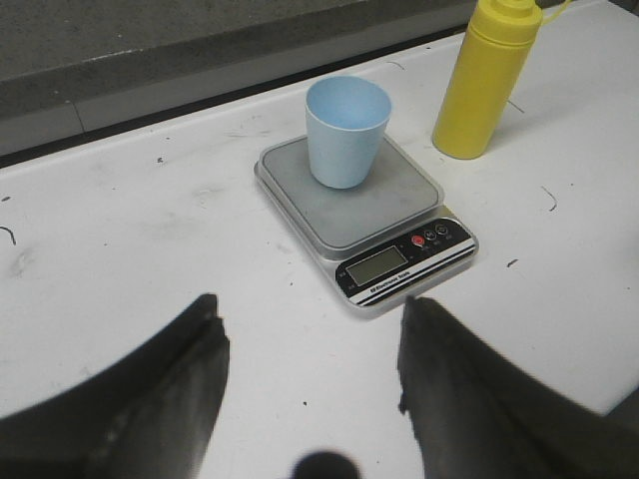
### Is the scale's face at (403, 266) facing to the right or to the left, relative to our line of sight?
right

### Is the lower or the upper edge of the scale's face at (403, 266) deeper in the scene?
upper

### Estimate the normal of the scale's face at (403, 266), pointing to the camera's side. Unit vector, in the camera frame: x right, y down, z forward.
(0.17, -0.48, -0.86)

